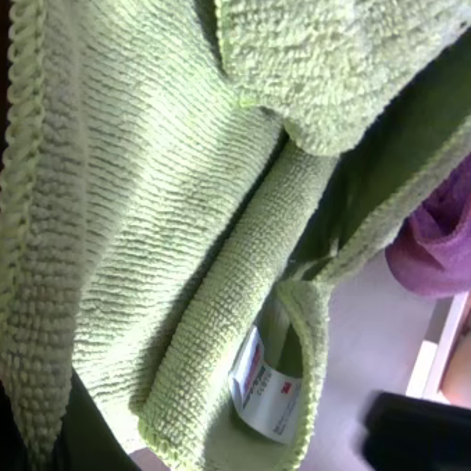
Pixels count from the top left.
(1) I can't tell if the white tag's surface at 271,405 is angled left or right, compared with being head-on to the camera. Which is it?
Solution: Right
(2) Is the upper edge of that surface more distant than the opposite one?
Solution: Yes
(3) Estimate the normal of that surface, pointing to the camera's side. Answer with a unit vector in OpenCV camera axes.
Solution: [0.12, -0.49, -0.86]
